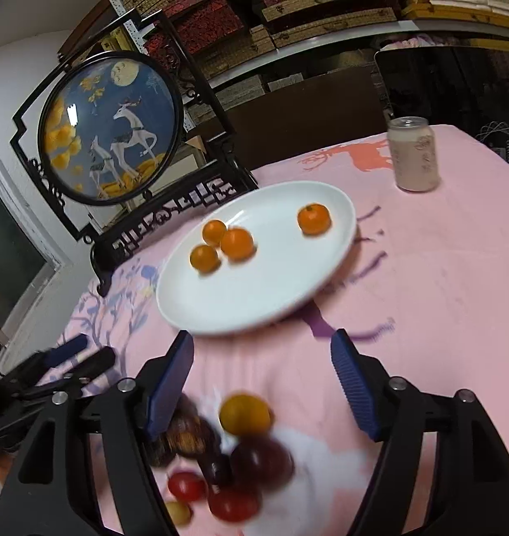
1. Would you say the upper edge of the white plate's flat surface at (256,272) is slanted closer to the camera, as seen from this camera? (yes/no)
No
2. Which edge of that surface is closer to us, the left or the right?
Right
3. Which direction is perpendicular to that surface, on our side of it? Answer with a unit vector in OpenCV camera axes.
x=-0.43, y=-0.68, z=-0.59
